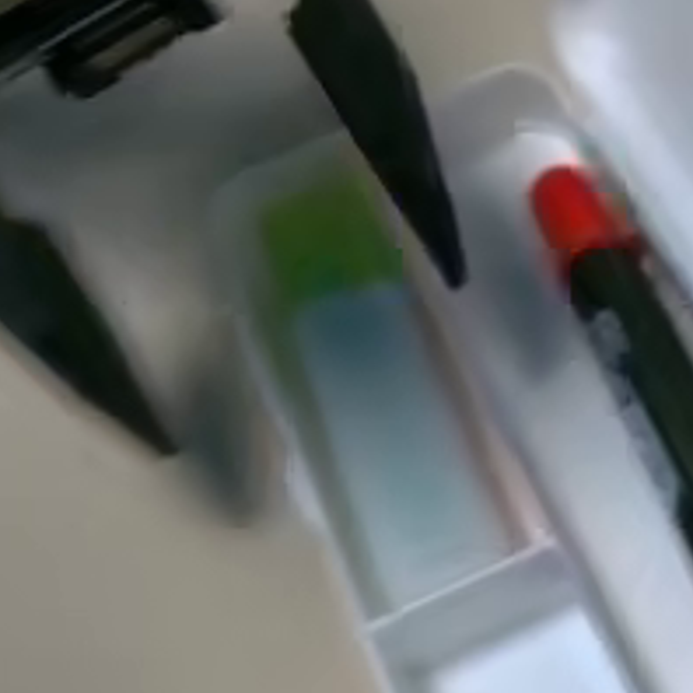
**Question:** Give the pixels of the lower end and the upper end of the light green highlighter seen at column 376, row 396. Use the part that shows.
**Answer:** column 445, row 596 and column 301, row 180

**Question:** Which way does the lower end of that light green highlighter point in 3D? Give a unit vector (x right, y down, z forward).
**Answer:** [0.20, 0.67, -0.71]

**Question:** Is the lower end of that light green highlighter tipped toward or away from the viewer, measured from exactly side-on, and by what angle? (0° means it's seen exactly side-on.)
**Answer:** toward by 44 degrees

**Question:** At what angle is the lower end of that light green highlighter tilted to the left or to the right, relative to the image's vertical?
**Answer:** right by 19 degrees

